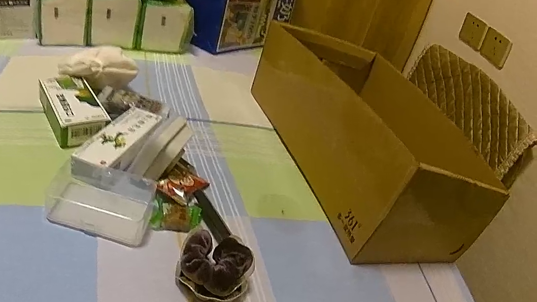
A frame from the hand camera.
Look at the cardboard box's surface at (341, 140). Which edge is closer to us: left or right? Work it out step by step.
Normal (right, down, forward): (-0.88, -0.05, -0.47)
Result: the right edge
